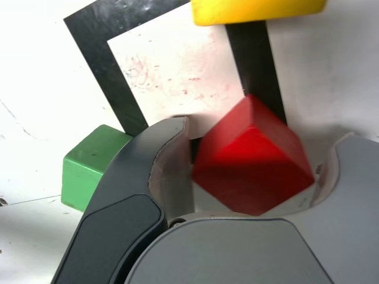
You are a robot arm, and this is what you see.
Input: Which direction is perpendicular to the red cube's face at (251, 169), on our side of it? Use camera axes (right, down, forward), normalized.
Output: [-0.21, 0.57, -0.80]
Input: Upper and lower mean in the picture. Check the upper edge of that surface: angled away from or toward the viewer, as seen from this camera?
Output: toward
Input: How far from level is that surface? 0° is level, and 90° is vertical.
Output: 5°
